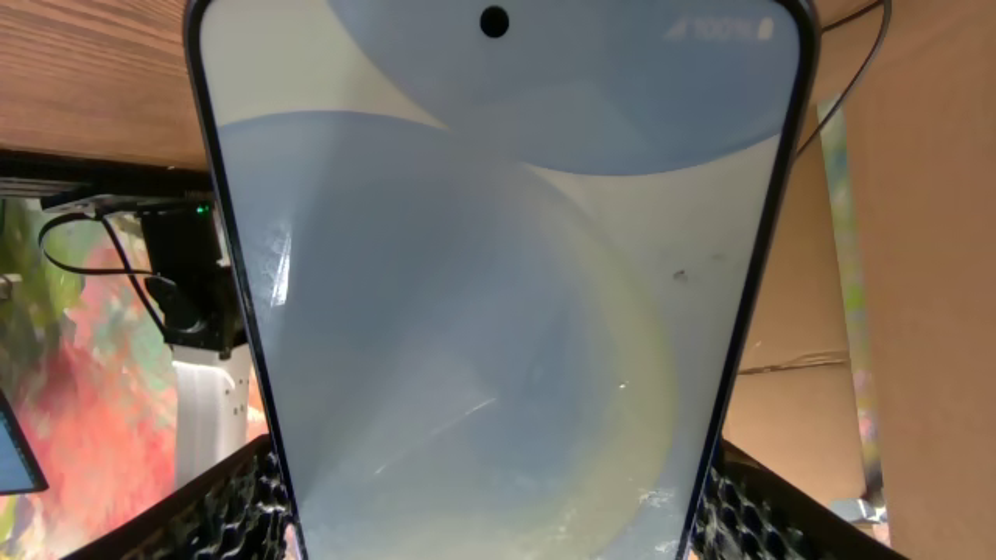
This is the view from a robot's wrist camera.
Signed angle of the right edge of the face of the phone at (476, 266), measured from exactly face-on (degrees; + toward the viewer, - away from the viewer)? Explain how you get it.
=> Normal (right, down, forward): x=-0.02, y=0.37, z=-0.93
Result: 4
